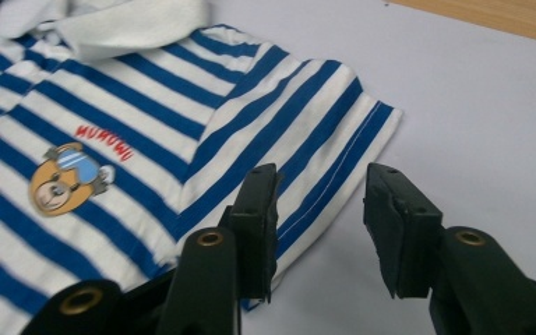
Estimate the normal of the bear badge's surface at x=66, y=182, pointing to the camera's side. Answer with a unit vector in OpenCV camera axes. x=-0.11, y=-0.43, z=-0.89
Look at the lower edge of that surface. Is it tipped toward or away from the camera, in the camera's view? toward
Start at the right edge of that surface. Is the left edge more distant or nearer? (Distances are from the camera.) more distant
